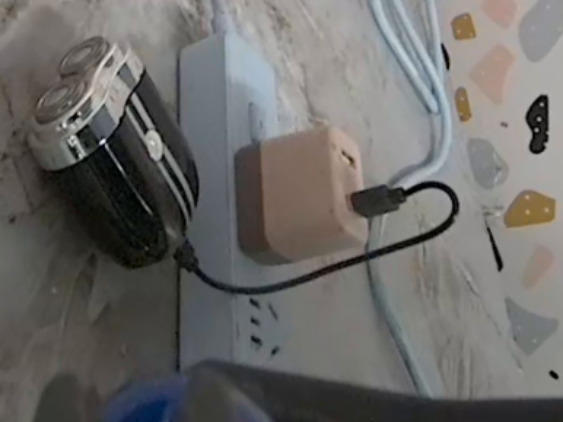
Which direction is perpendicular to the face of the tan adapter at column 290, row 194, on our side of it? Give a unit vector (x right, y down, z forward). (-0.48, -0.25, -0.84)
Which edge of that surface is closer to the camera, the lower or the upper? lower
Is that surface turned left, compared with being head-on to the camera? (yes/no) yes
